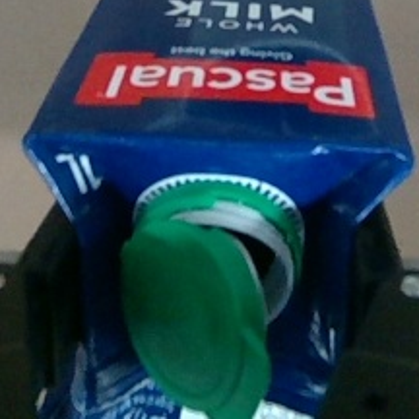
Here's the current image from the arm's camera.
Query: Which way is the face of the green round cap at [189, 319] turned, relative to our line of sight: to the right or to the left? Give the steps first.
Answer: Normal (right, down, forward): [-0.55, 0.32, -0.78]
Result: left
